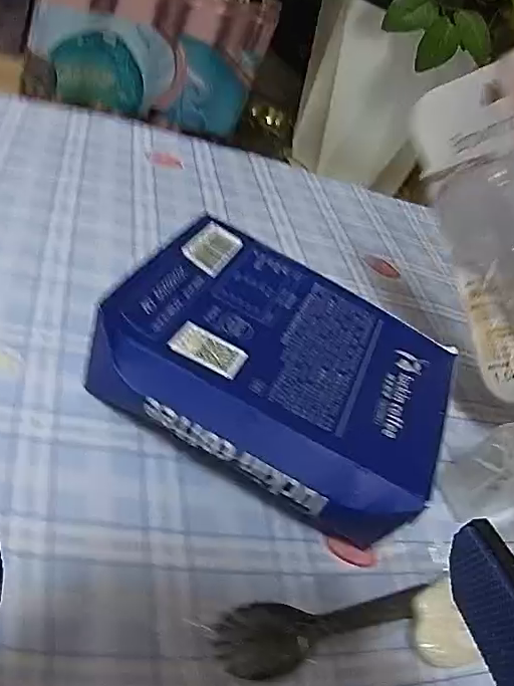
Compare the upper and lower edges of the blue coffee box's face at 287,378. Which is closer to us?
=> the lower edge
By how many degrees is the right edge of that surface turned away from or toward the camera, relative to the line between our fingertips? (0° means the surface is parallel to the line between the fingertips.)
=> away from the camera by 18 degrees
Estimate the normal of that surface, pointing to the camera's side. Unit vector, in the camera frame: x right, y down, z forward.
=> [0.36, -0.71, -0.60]
